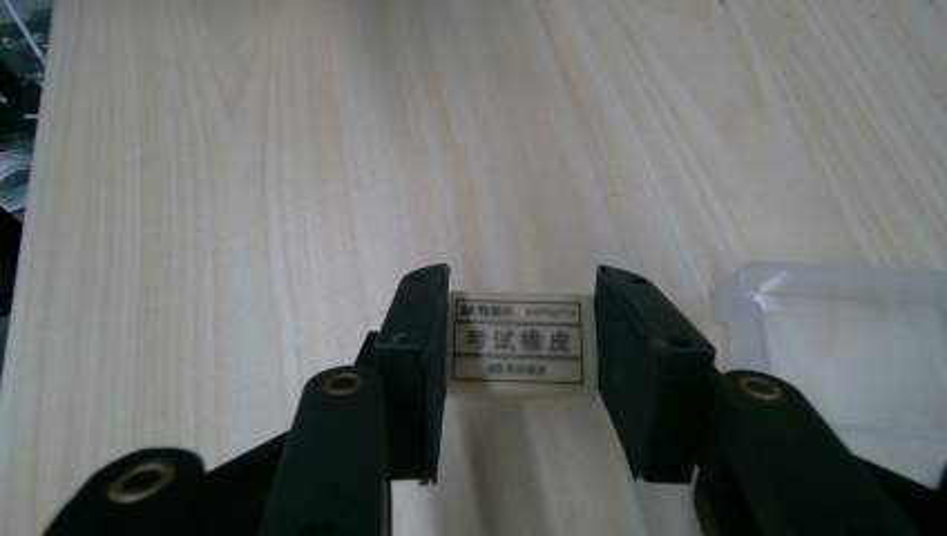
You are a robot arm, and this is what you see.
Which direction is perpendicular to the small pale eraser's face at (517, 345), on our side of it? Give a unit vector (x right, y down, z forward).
[-0.05, -0.22, -0.97]

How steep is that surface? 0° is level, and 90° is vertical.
10 deg

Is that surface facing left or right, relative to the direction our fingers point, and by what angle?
4 deg left

